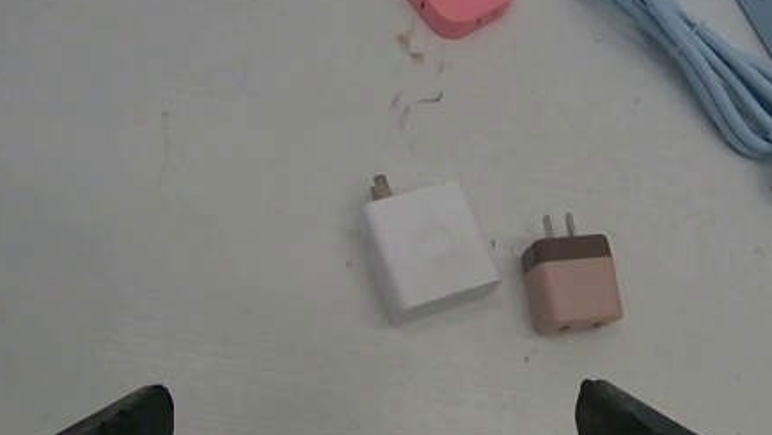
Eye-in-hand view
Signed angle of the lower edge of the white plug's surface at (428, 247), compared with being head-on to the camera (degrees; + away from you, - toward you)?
-21
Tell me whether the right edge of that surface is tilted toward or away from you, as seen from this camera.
Away.
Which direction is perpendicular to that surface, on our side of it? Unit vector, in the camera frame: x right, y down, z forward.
x=0.15, y=-0.39, z=-0.91
